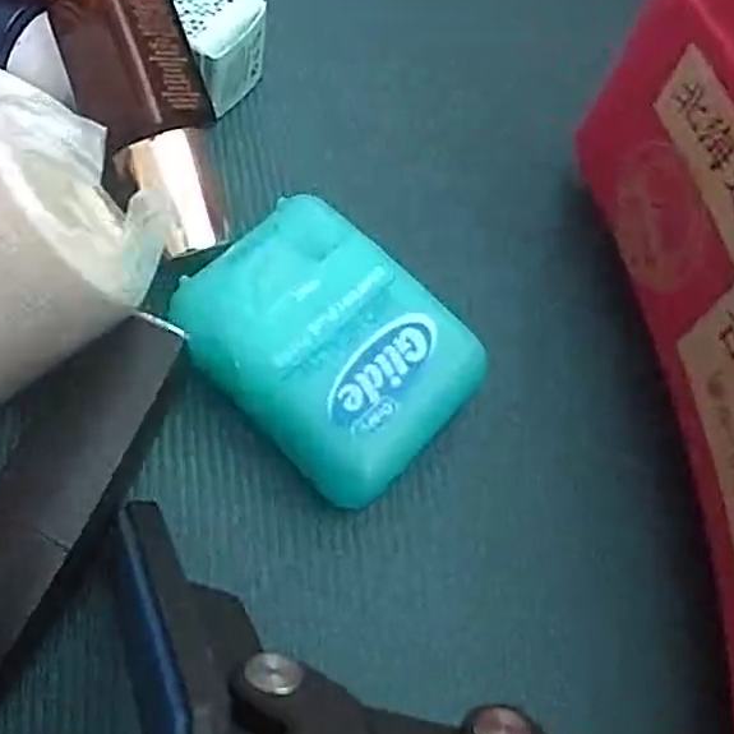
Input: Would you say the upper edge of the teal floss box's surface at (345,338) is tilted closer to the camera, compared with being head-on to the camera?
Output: no
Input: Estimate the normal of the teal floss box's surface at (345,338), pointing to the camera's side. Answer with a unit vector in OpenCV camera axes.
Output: (0.24, -0.41, -0.88)
